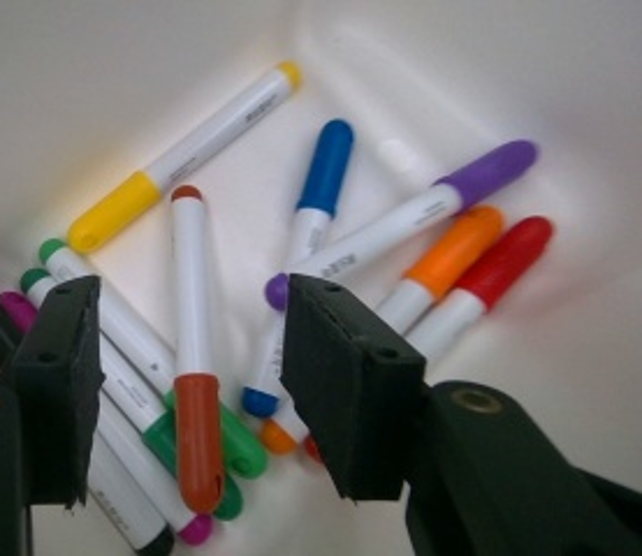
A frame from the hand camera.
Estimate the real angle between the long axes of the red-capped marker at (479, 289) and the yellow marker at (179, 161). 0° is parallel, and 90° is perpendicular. 7 degrees
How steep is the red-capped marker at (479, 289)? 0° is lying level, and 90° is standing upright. 2 degrees
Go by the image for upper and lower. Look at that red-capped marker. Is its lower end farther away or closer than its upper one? Closer
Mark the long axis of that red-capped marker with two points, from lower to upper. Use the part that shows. (420, 353) and (545, 219)
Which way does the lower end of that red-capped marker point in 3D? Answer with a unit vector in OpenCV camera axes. x=-0.65, y=0.71, z=-0.26
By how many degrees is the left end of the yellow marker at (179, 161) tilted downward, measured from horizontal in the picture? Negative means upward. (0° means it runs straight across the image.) 39
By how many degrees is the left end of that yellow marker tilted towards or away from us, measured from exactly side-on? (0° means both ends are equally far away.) 17 degrees towards
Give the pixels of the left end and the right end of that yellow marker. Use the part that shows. (72, 246) and (297, 67)
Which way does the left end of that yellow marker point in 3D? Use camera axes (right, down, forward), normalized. x=-0.70, y=0.63, z=-0.33
